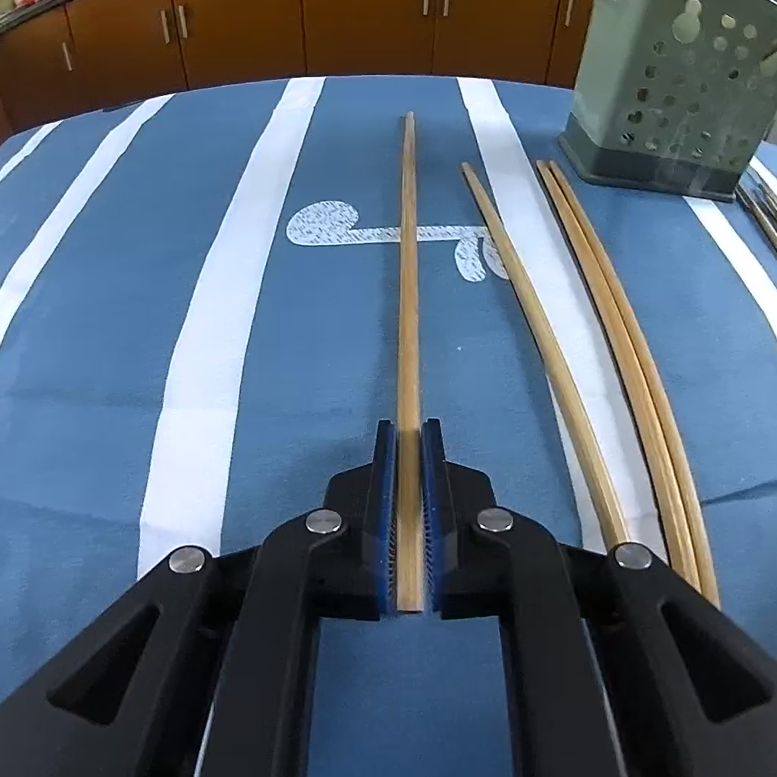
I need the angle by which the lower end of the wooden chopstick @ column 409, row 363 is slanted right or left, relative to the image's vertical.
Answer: 0°
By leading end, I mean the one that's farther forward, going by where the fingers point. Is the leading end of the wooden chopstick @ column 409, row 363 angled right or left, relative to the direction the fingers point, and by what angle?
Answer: 0°
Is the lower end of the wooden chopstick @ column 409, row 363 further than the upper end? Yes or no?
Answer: no
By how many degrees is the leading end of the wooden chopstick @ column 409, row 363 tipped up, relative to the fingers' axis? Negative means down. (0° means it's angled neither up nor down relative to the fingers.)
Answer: 36
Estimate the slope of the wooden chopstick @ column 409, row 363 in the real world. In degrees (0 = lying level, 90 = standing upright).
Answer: 0°
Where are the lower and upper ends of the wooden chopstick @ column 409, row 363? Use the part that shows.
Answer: column 411, row 612 and column 407, row 112
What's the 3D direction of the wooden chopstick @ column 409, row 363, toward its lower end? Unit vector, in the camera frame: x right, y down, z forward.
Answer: x=-0.02, y=0.86, z=-0.51
